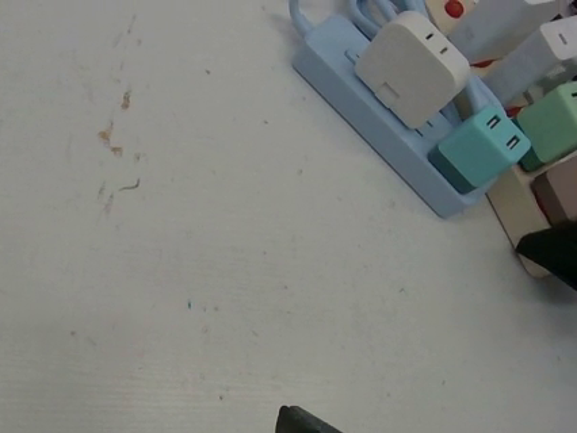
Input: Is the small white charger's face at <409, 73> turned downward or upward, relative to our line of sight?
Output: Downward
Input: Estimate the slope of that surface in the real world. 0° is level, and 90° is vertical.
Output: 89 degrees
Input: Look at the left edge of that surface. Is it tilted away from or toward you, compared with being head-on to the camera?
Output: Away from me
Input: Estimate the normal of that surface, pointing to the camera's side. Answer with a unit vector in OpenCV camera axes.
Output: x=-0.63, y=0.54, z=-0.56
